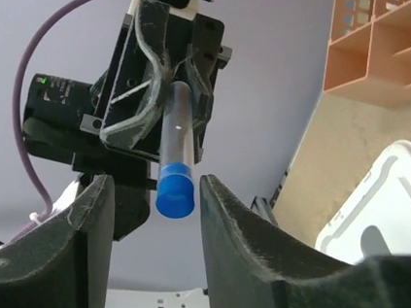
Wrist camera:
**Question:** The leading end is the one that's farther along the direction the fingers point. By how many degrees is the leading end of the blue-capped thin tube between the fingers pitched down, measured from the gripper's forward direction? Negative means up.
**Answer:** 17

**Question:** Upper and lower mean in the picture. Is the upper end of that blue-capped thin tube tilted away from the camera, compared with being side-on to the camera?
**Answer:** Yep

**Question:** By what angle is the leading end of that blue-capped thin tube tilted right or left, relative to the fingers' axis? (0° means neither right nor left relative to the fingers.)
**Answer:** 3 deg right

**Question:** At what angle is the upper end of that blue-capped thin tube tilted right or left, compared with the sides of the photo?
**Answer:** 3 deg right

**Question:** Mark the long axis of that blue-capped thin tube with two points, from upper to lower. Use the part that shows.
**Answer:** 180,81 and 173,217

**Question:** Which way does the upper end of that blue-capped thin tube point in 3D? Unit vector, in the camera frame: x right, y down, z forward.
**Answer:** [-0.03, -0.59, 0.81]

